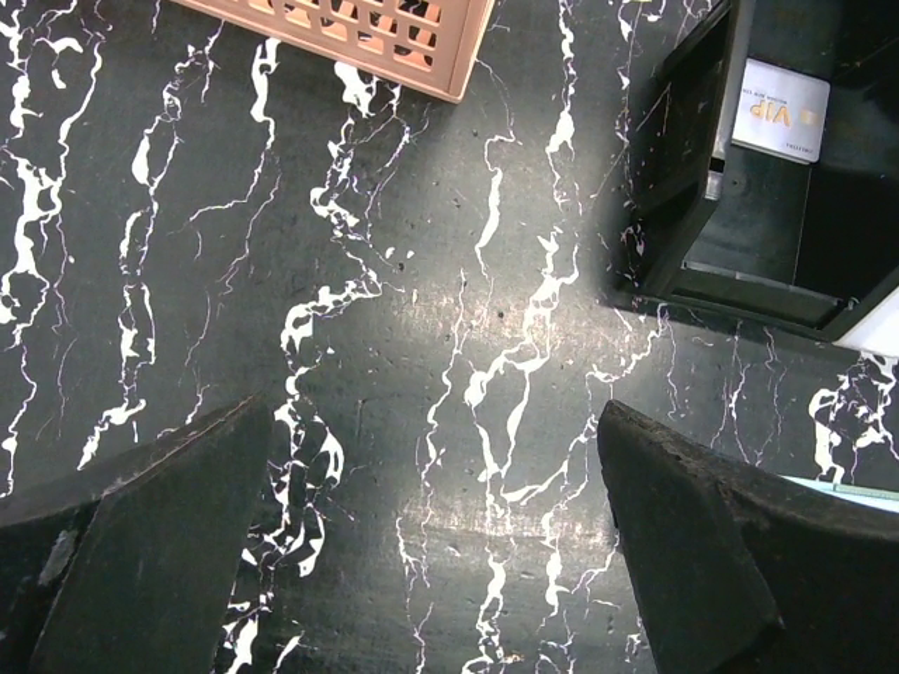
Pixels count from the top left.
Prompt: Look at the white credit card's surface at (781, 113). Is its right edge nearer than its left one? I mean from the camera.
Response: No.

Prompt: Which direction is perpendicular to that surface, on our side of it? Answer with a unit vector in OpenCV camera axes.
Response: [0.11, -0.04, -0.99]

